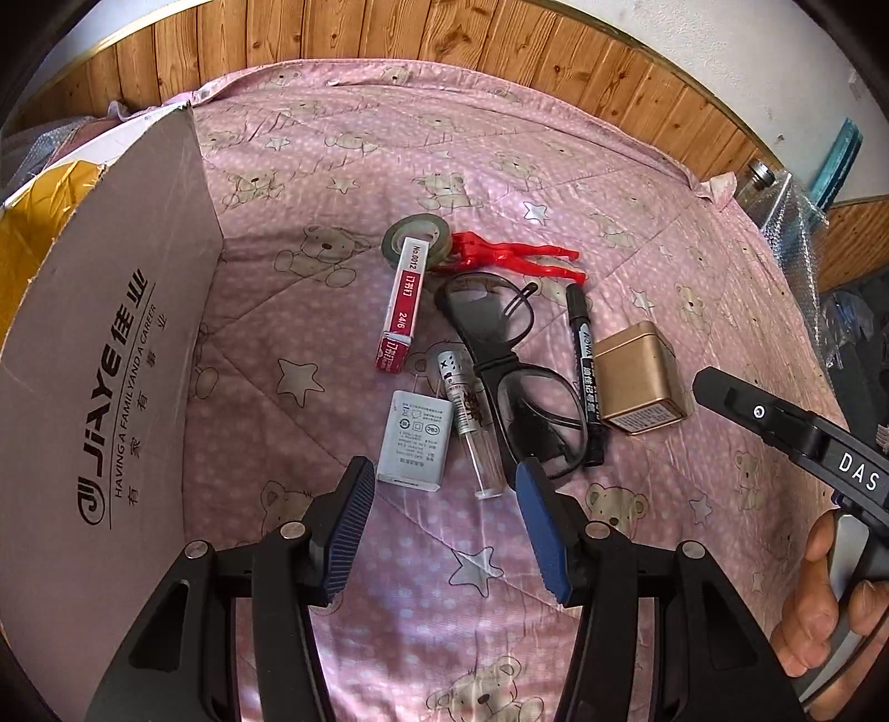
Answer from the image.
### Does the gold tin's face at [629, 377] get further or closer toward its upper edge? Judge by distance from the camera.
Further.

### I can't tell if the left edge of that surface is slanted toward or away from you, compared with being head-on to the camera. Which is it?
Away from me.

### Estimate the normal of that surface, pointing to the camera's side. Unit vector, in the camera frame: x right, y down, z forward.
[-0.80, -0.33, -0.50]

